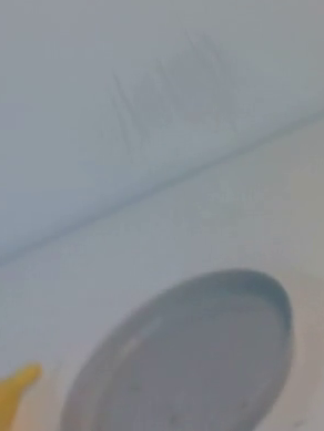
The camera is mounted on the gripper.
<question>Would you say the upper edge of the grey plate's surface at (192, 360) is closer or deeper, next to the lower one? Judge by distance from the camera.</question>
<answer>Deeper.</answer>
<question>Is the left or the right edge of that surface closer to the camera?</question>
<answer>Right.</answer>
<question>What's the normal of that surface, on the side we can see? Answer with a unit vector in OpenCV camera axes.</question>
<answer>x=-0.49, y=-0.77, z=-0.40</answer>
